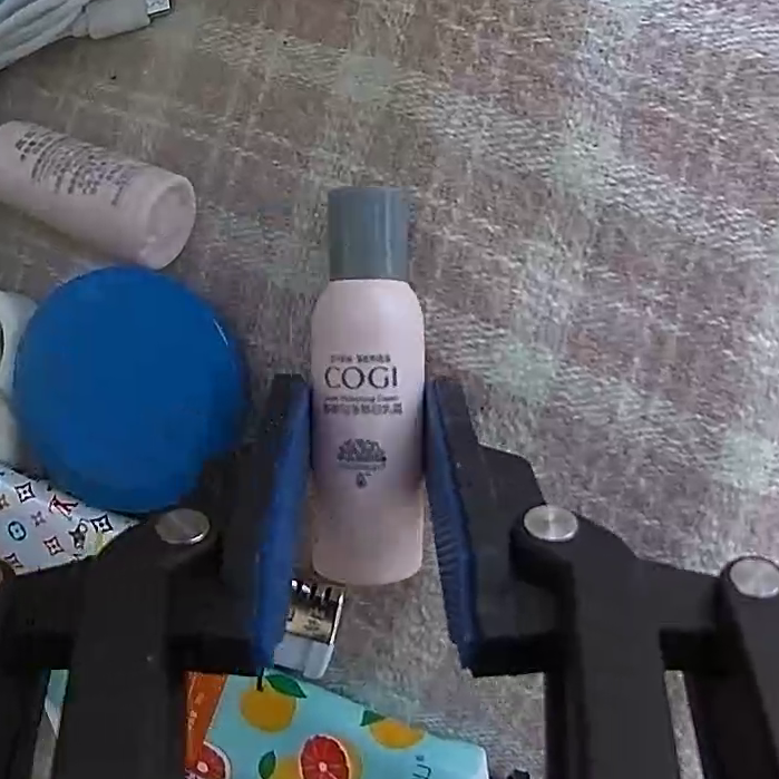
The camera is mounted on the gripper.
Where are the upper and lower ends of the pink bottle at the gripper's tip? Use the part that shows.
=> (365, 187) and (370, 584)
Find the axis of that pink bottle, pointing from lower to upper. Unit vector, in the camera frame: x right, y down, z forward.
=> x=-0.02, y=-1.00, z=-0.05
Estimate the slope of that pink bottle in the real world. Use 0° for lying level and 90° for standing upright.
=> 2°.
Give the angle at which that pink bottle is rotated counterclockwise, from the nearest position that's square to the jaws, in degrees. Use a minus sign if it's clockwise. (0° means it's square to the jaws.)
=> 1
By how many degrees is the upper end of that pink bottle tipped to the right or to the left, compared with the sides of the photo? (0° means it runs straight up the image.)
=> 1° to the left.
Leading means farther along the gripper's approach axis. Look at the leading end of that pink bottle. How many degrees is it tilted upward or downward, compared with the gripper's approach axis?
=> 63° upward.
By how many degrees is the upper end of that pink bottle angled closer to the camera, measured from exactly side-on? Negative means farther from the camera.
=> 3
